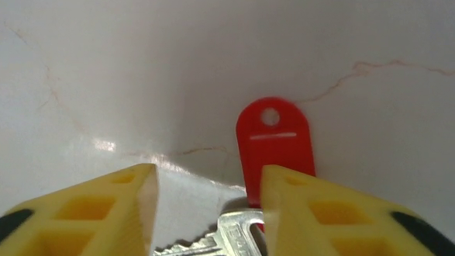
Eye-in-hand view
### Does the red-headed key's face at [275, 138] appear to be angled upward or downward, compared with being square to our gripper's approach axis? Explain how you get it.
Normal (right, down, forward): (-0.22, 0.26, -0.94)
Fingers: (-0.05, -0.61, 0.79)
Result: Up

